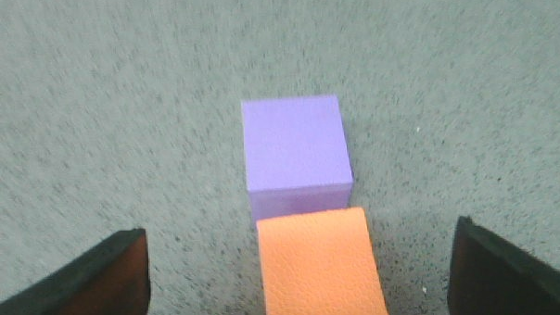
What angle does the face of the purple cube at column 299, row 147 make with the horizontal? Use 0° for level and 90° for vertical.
1 deg
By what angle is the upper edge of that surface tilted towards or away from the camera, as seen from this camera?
29 deg away
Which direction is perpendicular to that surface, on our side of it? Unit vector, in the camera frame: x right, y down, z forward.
[-0.01, -0.47, -0.88]
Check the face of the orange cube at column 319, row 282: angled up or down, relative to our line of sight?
up
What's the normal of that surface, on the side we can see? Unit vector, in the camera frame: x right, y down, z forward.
[-0.01, -0.47, -0.88]
